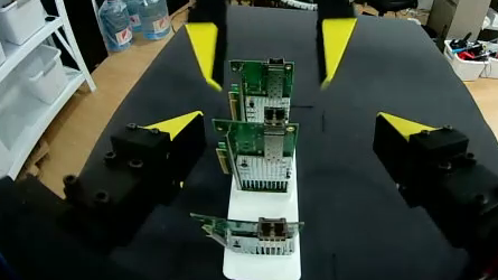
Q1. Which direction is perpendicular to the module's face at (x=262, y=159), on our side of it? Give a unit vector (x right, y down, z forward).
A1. [-0.13, 0.81, -0.57]

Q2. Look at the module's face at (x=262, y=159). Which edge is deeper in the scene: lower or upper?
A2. the lower edge

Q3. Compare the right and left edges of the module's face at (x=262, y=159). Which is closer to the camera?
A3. the right edge

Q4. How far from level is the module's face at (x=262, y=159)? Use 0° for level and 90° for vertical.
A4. 88°

